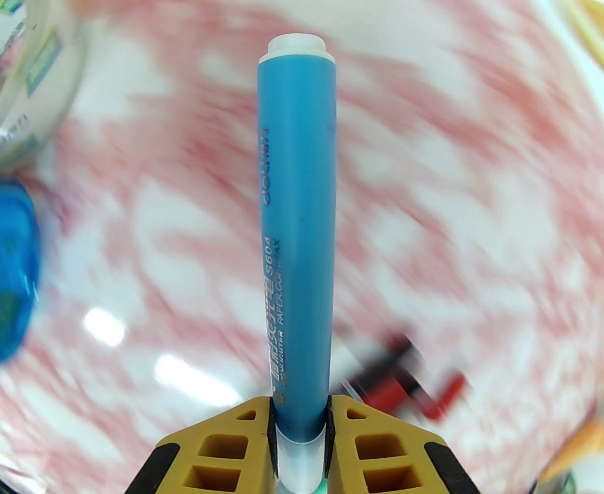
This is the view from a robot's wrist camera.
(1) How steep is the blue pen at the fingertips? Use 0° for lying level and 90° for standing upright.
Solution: 5 deg.
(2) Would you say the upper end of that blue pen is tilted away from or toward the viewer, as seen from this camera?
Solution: Toward.
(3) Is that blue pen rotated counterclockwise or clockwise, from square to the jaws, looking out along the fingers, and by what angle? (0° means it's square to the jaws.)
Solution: 1 deg CCW.
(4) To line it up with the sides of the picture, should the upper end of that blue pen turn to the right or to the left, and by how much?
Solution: 0 deg.
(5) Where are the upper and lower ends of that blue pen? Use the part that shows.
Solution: column 299, row 33 and column 299, row 493
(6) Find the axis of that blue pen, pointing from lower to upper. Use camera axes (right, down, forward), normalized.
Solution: (0.00, -0.96, -0.28)
